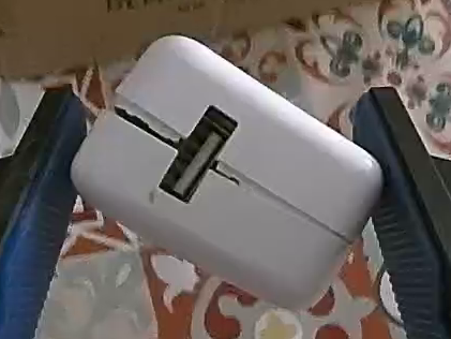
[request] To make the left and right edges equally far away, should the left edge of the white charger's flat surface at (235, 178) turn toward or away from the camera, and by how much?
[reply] turn it 10 degrees away from the camera
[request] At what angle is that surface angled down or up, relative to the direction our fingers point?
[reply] 33 degrees up
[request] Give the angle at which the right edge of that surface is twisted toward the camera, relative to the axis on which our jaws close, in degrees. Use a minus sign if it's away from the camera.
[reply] -8
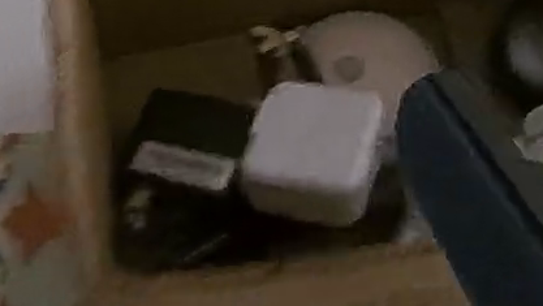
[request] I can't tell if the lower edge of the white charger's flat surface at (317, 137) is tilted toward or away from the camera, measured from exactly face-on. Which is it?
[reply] toward
